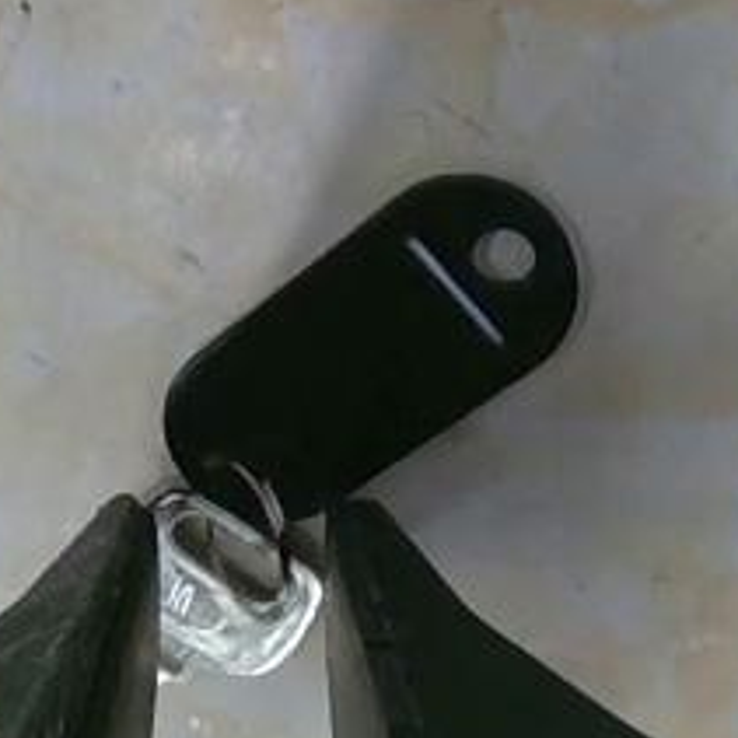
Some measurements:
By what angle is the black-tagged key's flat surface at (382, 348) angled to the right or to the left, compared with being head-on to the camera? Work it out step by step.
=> Normal (right, down, forward): (-0.22, 0.36, -0.91)
Result: left by 13°
